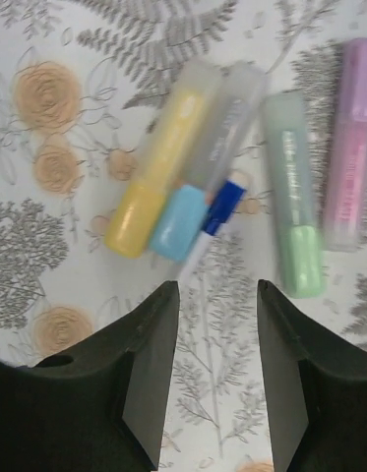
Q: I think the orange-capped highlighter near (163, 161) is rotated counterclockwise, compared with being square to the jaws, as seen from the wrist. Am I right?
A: No.
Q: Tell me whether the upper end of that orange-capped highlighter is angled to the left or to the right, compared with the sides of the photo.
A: To the right.
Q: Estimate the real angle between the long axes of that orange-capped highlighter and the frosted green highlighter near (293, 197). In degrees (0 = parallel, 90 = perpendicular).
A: 34°.
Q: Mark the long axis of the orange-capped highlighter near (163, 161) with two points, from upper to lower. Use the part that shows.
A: (209, 63) and (121, 254)
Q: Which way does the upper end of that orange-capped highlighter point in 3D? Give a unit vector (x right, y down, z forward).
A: x=0.42, y=-0.89, z=-0.15
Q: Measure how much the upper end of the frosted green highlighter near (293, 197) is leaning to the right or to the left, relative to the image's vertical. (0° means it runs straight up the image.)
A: To the left by 7°.
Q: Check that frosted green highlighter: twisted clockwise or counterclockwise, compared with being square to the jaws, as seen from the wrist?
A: Counterclockwise.
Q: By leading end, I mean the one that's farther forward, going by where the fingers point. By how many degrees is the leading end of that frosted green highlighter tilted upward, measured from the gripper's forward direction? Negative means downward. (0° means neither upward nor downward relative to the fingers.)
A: 46
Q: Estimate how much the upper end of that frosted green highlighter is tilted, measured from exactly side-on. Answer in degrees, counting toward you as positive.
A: 1
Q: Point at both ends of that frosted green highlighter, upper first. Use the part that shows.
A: (279, 93) and (306, 297)
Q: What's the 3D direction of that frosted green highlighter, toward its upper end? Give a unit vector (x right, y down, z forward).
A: x=-0.16, y=-0.99, z=-0.07
